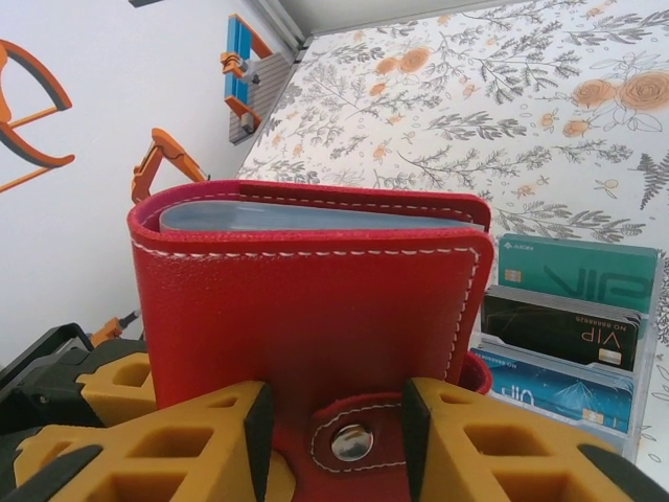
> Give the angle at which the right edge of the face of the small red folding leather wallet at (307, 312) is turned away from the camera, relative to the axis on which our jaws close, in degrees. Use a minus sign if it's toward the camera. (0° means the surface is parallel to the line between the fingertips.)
2
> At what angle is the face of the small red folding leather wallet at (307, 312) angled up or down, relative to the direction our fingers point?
2 degrees down.
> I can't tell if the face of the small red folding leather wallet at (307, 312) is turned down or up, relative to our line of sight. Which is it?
Down.
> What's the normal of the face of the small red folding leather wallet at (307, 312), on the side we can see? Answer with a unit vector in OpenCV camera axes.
[0.04, 0.48, -0.88]
